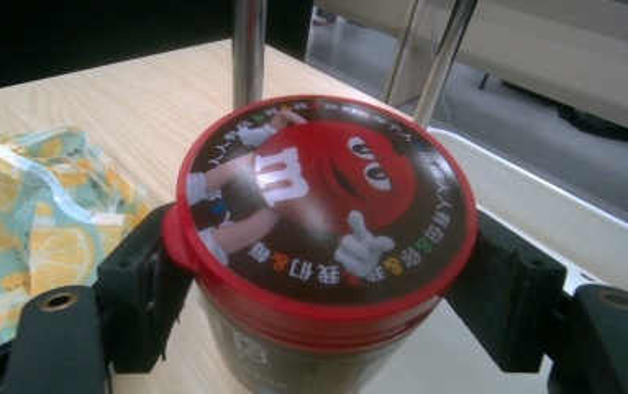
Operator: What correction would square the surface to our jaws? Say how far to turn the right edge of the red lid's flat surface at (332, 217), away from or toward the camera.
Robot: Turn it toward the camera by 2 deg.
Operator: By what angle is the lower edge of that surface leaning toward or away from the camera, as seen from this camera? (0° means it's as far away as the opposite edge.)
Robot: Toward by 36 deg.
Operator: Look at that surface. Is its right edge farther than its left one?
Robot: Yep.
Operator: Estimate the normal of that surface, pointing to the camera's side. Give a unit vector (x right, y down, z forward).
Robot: [0.12, -0.62, -0.77]
